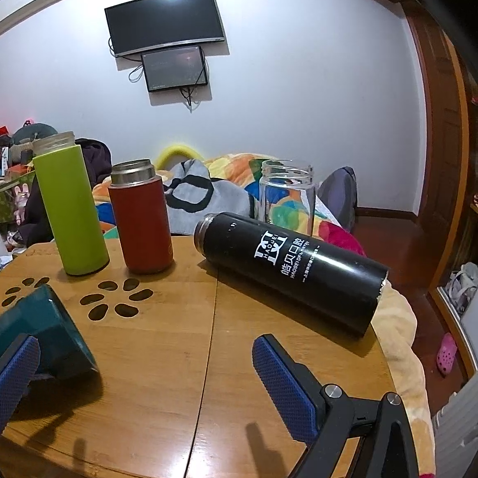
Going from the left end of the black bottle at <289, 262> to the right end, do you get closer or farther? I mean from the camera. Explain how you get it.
Ends: right <378, 302>; left <196, 228>
Axis, left to right (right, down, forward): x=0.80, y=0.27, z=-0.53
Result: Closer
